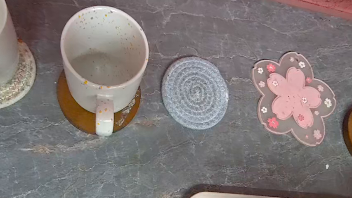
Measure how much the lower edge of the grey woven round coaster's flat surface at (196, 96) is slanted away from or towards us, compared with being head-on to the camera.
23 degrees towards
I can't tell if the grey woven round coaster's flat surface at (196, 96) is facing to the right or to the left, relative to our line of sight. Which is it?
right
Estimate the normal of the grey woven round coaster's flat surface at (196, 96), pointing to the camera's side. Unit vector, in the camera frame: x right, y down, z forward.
[0.29, -0.36, -0.89]
